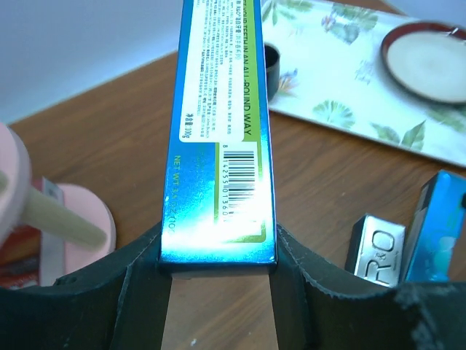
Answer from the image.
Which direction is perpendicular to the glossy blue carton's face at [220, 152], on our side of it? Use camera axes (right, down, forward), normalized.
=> x=0.01, y=-0.40, z=-0.92
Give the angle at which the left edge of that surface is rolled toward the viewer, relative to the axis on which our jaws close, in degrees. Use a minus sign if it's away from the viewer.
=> 1
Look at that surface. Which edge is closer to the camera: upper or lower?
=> Lower.
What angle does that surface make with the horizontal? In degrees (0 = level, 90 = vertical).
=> 6°.
